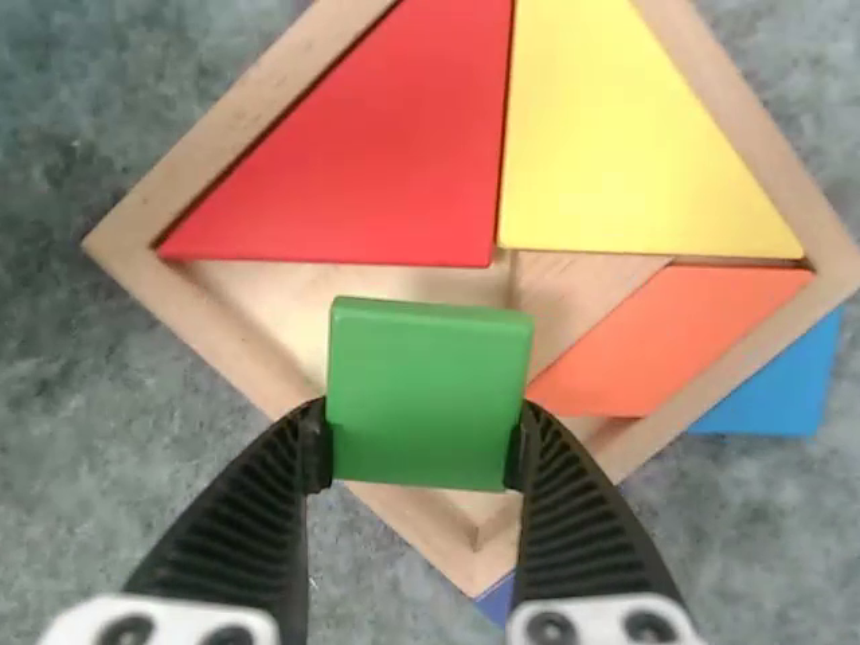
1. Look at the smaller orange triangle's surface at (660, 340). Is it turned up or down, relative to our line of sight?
Down
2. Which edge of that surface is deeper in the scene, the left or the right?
The right edge
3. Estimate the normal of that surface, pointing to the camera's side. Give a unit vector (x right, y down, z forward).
[0.07, 0.26, -0.96]
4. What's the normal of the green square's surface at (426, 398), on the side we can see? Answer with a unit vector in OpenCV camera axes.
[0.01, 0.33, -0.94]
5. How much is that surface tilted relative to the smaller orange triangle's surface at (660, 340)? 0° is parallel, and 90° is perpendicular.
5 degrees
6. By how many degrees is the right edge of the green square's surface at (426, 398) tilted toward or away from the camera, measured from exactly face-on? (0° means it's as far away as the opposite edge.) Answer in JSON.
{"direction": "none", "degrees": 0}
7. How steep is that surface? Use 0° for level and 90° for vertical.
5 degrees
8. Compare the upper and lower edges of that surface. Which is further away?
The lower edge
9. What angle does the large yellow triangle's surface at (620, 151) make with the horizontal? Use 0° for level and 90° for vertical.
1 degree
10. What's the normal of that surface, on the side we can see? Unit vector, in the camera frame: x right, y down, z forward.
[0.06, 0.26, -0.96]
